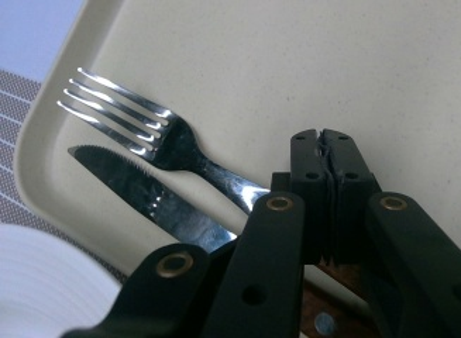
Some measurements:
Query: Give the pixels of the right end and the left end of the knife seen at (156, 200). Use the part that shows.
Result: (227, 249) and (74, 144)
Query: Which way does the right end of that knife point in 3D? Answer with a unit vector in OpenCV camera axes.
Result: (0.74, 0.41, -0.53)
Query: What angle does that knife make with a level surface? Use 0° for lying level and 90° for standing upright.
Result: 2 degrees
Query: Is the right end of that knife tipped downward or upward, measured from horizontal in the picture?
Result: downward
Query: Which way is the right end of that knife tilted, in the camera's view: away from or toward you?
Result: toward me
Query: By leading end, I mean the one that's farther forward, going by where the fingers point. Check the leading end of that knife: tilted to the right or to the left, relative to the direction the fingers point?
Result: to the left
